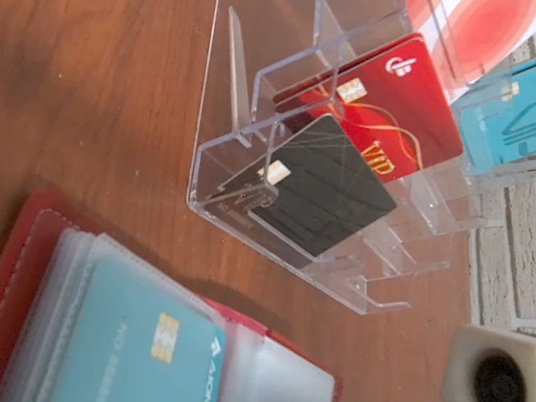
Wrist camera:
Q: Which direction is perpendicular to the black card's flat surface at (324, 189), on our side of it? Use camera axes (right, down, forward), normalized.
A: [0.35, 0.75, -0.56]
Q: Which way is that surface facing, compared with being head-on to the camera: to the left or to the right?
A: To the right
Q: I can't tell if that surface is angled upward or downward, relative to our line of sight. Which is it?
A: Downward
